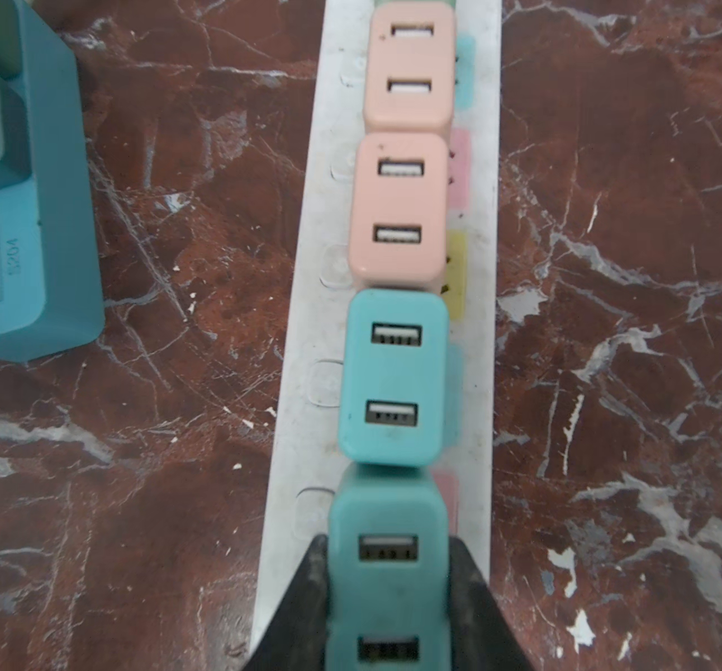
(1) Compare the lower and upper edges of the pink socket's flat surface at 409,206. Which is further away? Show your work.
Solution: Normal (right, down, forward): [-0.12, -0.22, -0.97]
Result: Upper
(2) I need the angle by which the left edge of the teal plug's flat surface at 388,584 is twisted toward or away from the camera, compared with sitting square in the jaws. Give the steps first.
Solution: Normal (right, down, forward): [-0.07, -0.22, -0.97]
Line between the fingertips: [1.00, 0.00, -0.05]
Result: 1 degree away
